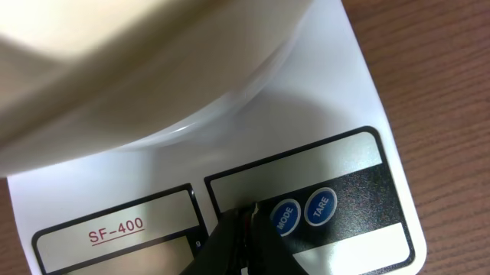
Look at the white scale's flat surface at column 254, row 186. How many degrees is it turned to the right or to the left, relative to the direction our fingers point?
2° to the left
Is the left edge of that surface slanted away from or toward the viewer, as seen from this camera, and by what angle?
0°
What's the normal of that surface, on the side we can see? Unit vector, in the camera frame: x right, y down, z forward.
(-0.04, -0.01, -1.00)
